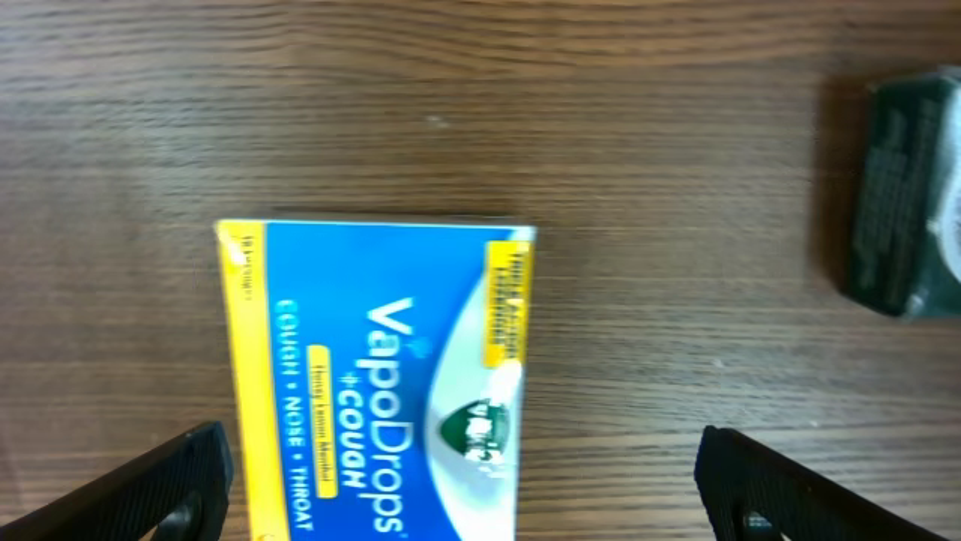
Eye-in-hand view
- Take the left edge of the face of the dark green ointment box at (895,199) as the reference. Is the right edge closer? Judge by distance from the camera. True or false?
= True.
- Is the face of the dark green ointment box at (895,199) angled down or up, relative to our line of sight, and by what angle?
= 2 deg down.
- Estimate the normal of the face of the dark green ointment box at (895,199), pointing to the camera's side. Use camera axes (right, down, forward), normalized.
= [-1.00, 0.07, -0.07]
